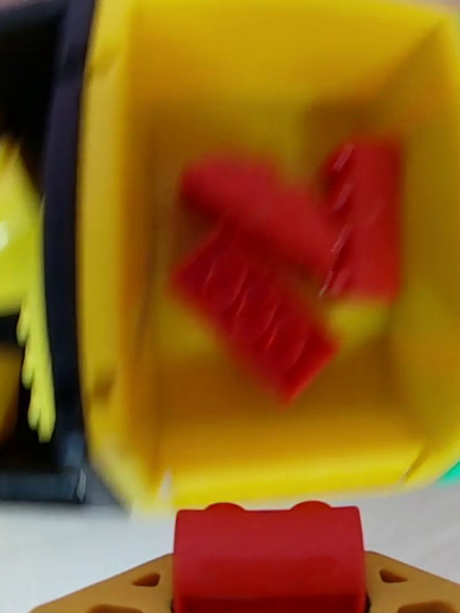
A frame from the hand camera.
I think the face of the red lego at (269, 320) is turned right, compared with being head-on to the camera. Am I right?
yep

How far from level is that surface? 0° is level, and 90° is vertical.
3°

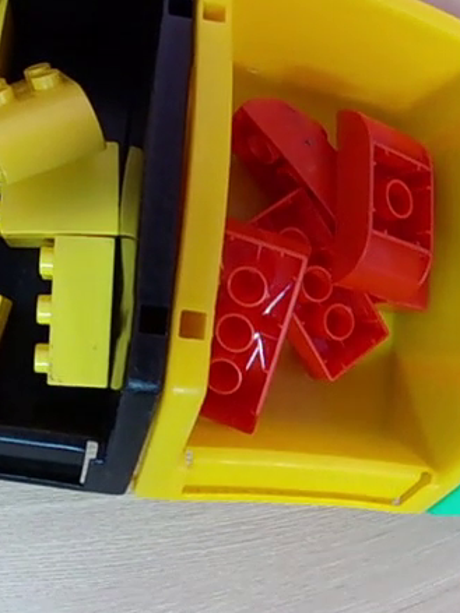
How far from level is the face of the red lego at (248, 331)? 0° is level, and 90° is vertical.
31°

